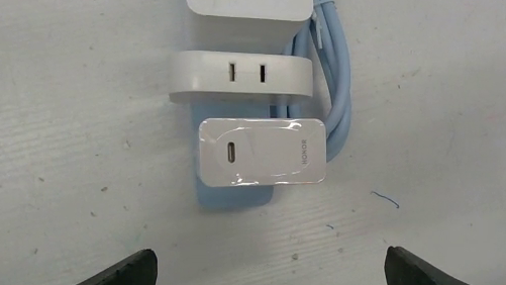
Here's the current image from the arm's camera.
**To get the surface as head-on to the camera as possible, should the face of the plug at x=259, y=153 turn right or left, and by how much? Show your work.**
Normal (right, down, forward): [0.17, -0.06, -0.98]
Result: turn it 11 degrees left

